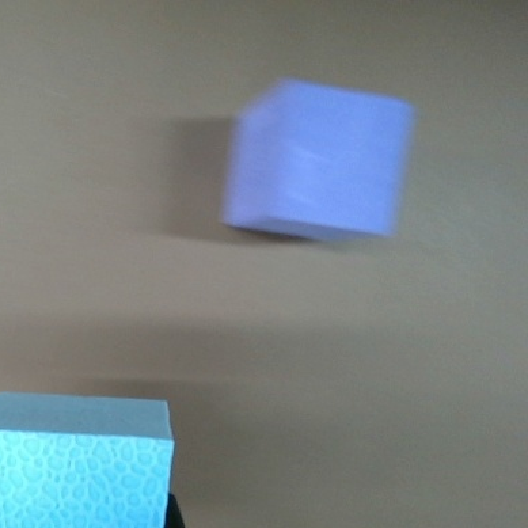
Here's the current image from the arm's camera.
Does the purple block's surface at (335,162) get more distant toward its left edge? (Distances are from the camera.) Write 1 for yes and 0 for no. 0
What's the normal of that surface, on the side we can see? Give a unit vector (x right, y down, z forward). (0.40, 0.01, -0.92)
